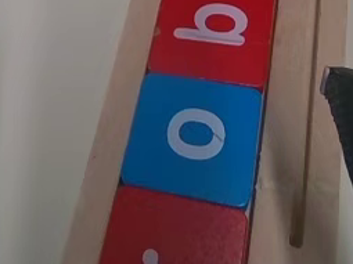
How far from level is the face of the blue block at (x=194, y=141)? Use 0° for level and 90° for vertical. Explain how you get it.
Normal (right, down, forward): x=-0.05, y=-0.38, z=-0.92
Up: x=-0.04, y=-0.37, z=-0.93
Result: 1 deg
